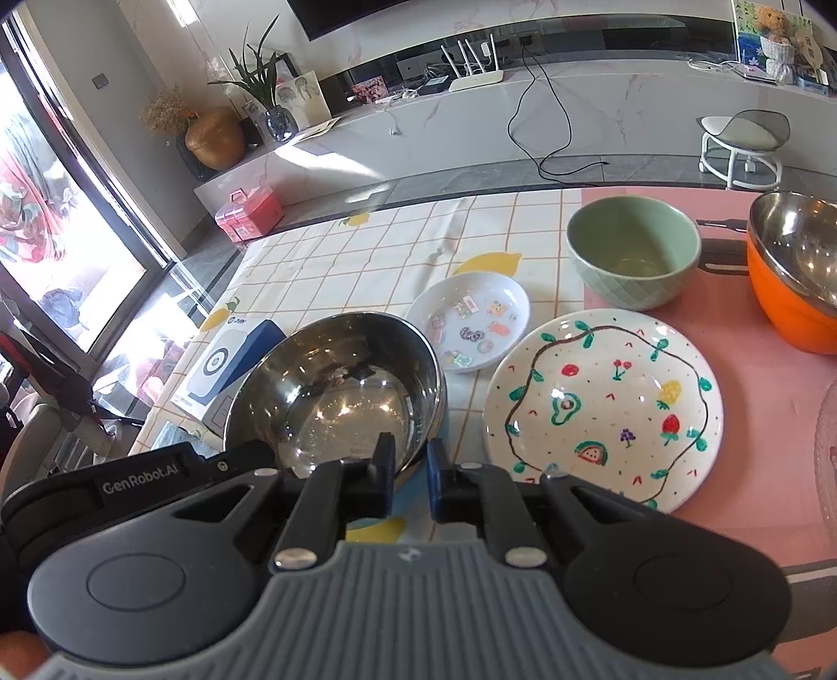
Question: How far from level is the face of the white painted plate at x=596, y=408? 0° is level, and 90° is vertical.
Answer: 1°

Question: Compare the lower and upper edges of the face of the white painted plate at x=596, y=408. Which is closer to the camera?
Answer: the lower edge

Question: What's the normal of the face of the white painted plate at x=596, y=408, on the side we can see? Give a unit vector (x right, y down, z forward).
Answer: x=-0.34, y=-0.61, z=-0.71

